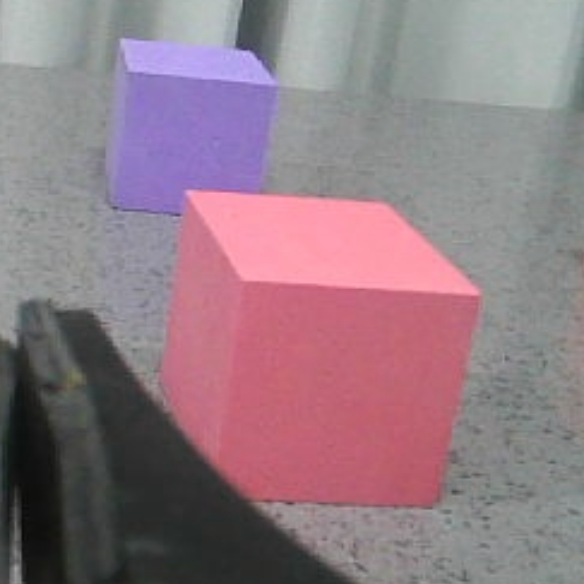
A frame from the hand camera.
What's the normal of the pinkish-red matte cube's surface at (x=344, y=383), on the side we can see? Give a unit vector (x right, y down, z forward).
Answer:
(0.26, 0.44, -0.86)
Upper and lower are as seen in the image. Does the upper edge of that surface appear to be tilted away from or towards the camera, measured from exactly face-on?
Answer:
Towards.
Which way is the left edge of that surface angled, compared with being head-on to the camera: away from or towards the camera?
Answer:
Towards.
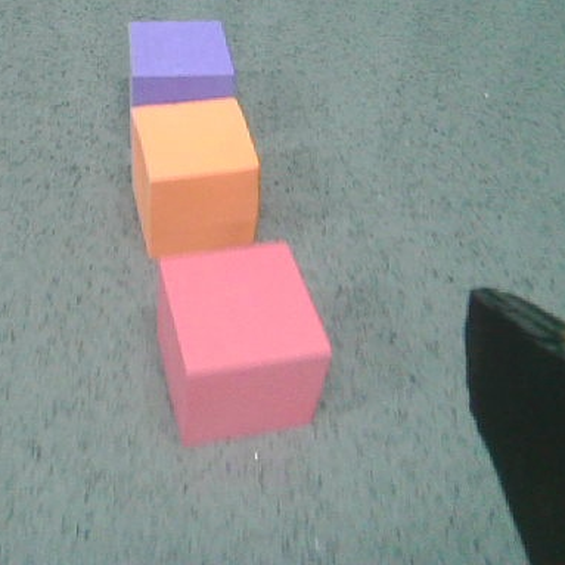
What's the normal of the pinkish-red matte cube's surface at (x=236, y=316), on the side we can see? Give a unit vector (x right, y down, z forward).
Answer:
(0.13, -0.62, -0.78)
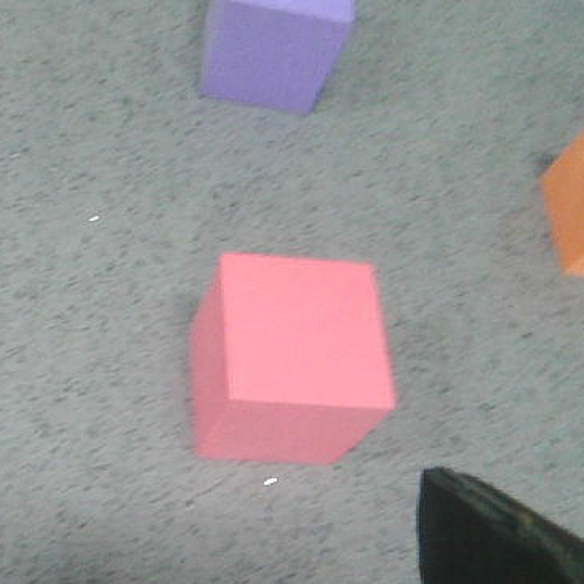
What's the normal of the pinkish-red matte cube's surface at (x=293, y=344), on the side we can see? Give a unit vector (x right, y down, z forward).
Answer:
(0.30, -0.51, -0.80)
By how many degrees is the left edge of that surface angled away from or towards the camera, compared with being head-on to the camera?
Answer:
Towards by 20°.
